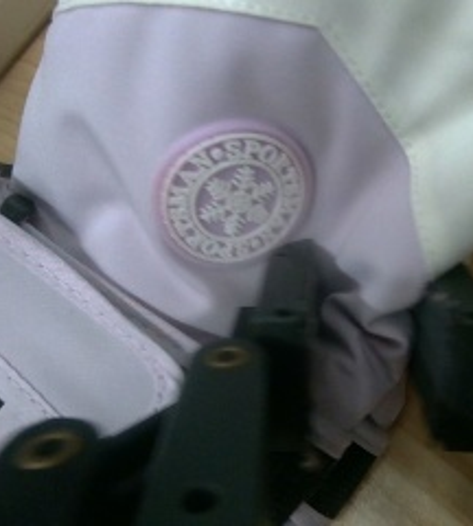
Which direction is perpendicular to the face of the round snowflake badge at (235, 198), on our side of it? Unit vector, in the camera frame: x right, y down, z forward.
(-0.15, 0.41, -0.90)
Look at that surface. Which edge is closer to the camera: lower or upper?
The upper edge
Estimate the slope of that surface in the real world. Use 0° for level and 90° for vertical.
48°
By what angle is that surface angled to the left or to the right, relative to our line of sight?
10° to the left
